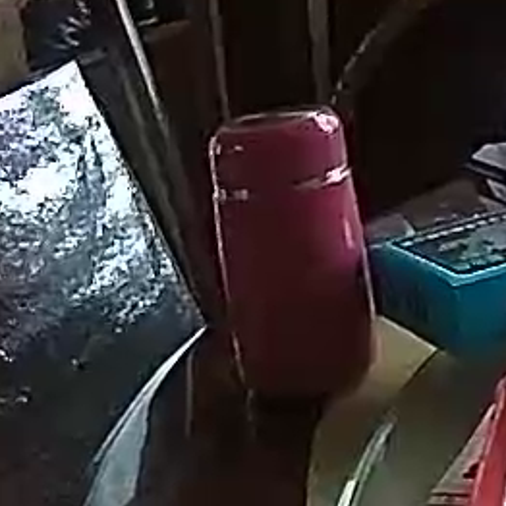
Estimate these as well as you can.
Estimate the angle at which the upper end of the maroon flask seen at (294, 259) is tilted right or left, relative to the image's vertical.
7° left.
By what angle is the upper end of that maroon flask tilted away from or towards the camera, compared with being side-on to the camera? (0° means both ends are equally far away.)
11° towards the camera.
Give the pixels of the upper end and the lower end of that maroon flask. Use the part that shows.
(277, 110) and (314, 409)
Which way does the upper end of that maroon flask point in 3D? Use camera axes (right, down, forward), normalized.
[-0.15, -0.97, -0.18]
